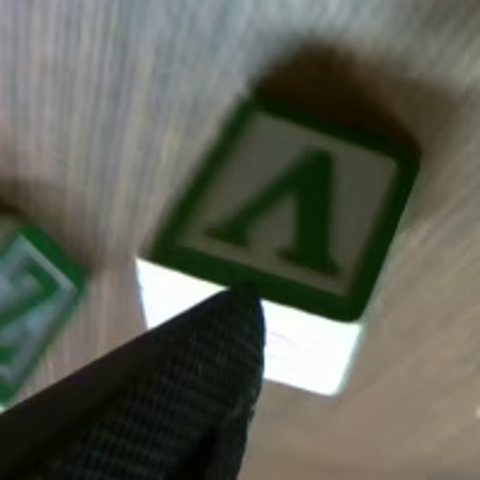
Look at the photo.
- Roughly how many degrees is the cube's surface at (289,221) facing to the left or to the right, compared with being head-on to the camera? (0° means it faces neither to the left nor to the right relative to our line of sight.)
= 1 degree to the left
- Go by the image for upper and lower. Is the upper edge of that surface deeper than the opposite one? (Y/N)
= Y
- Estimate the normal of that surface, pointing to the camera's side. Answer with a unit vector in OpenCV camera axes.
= x=-0.07, y=-0.27, z=-0.96
